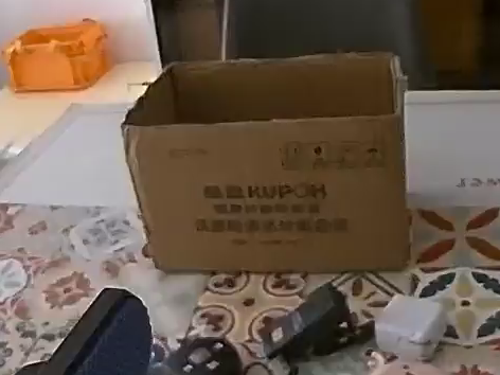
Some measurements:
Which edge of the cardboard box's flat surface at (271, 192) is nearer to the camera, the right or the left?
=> the right edge
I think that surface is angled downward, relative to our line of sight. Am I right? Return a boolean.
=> true
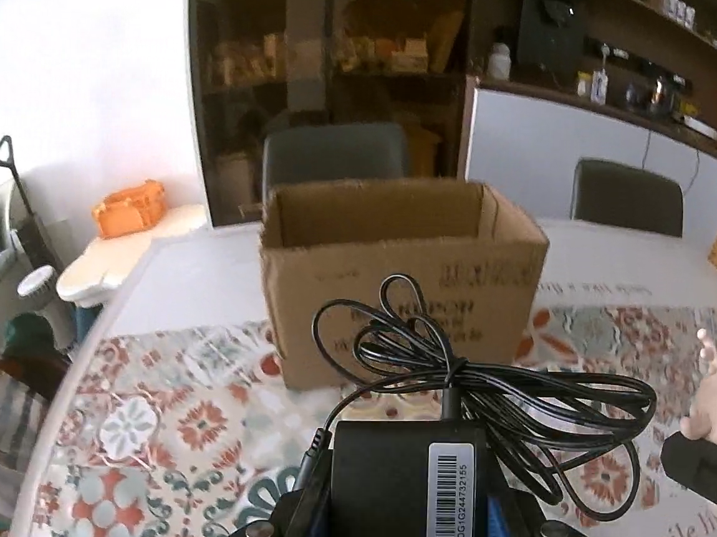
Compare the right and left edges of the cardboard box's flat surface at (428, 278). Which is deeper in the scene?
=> the right edge
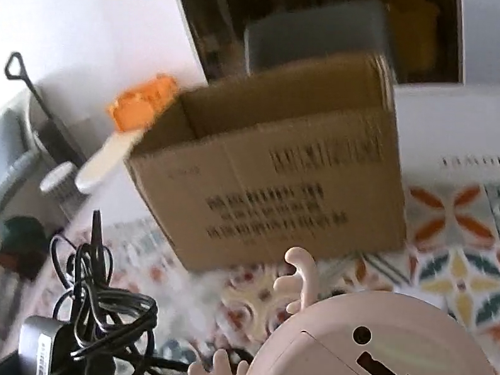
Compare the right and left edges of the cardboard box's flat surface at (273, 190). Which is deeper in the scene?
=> the left edge
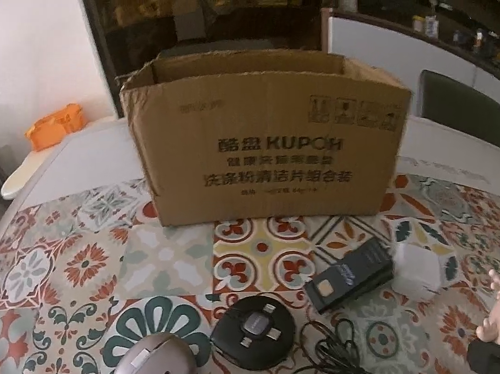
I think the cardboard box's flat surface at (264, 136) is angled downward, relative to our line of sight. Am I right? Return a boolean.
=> true
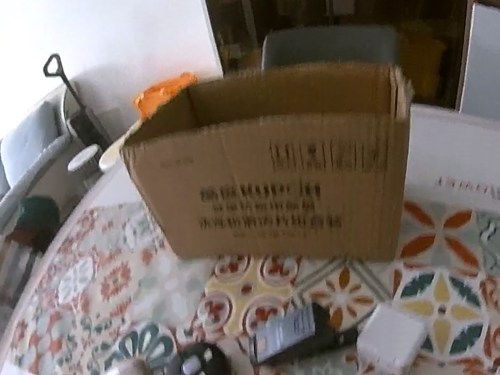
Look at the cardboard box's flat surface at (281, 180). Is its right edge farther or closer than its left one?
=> closer
